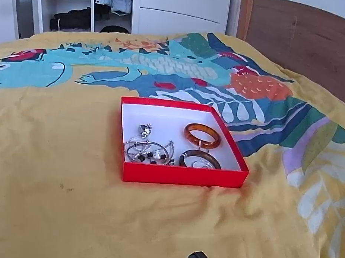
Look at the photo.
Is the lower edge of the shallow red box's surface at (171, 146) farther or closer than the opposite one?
Closer
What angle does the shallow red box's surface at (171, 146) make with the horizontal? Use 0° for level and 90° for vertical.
1 deg
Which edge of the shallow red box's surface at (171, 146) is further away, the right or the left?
The right edge
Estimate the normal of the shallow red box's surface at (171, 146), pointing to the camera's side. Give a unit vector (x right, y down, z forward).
x=0.21, y=-0.83, z=-0.51
